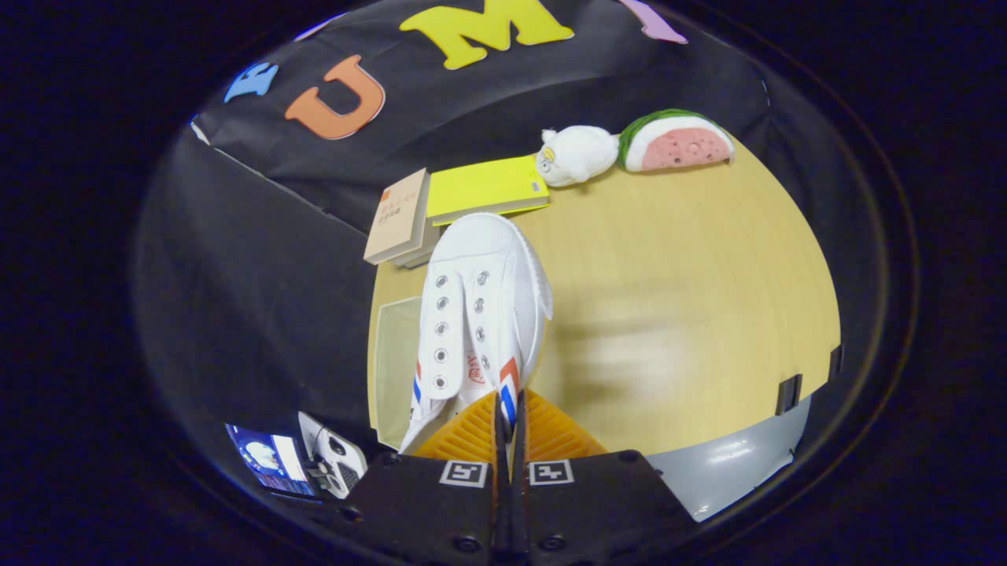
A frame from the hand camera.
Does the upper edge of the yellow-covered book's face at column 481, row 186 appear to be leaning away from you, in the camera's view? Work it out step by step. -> Normal (right, down, forward): (-0.07, -0.37, -0.93)
Result: Yes.
